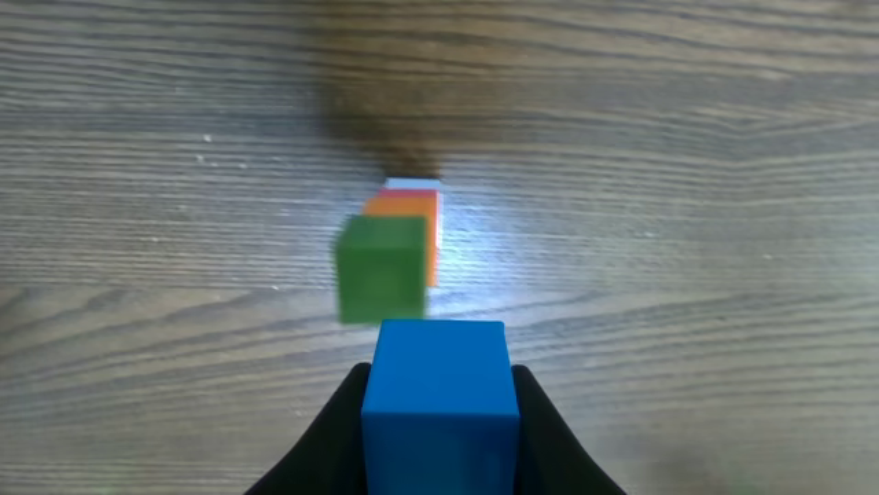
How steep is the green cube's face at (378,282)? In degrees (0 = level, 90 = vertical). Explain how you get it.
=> Normal (right, down, forward): x=-0.02, y=0.37, z=-0.93
Up: x=0.01, y=0.34, z=-0.94
Result: 3°.
